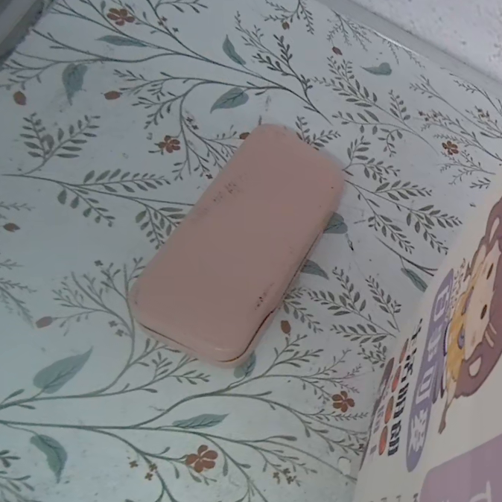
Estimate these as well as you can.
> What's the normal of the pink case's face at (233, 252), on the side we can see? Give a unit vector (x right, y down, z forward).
x=0.03, y=-0.46, z=-0.89
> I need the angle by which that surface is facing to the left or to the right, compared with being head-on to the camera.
0°.
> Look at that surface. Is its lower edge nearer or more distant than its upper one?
Nearer.
